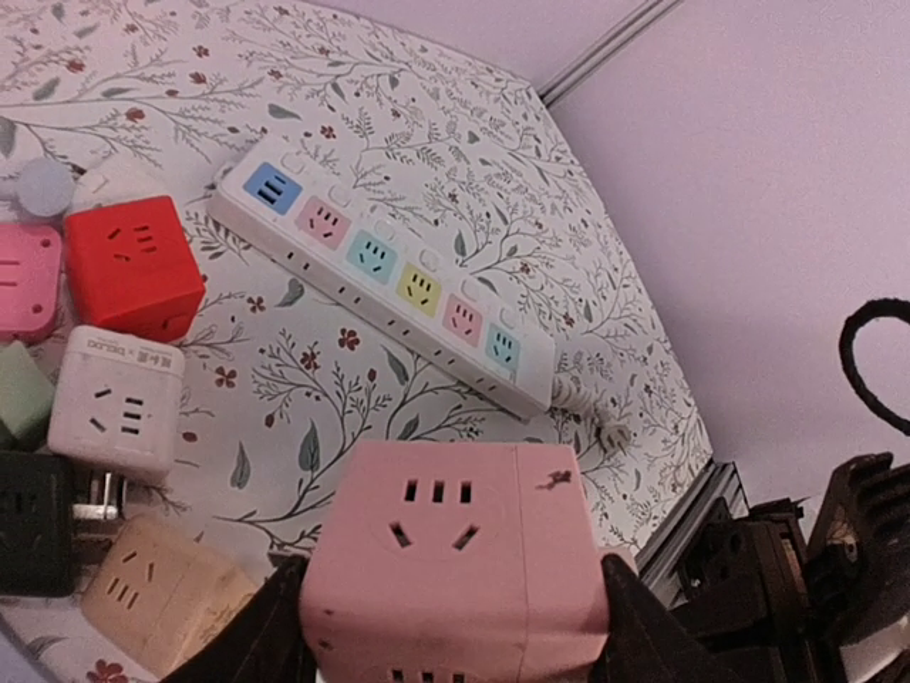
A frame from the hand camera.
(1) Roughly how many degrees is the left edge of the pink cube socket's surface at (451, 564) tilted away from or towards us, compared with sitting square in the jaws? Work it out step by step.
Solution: Normal (right, down, forward): (0.02, -0.91, -0.41)
Line between the fingertips: (1.00, 0.00, 0.01)
Result: towards by 1°
